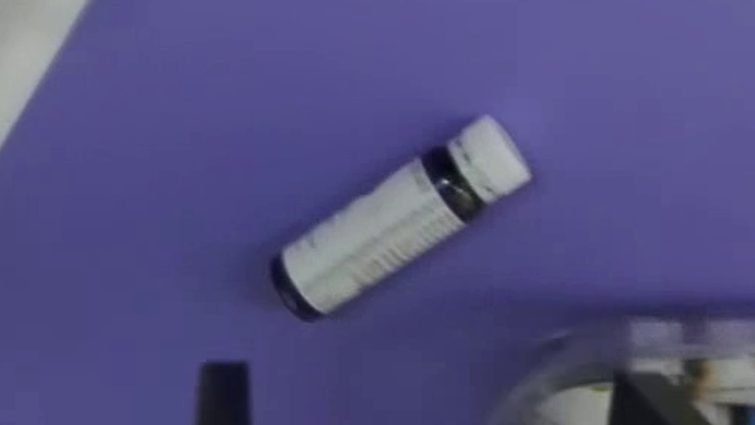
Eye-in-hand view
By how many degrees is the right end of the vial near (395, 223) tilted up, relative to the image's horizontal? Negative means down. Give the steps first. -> Ends: right (513, 141); left (282, 301)
Result: 35
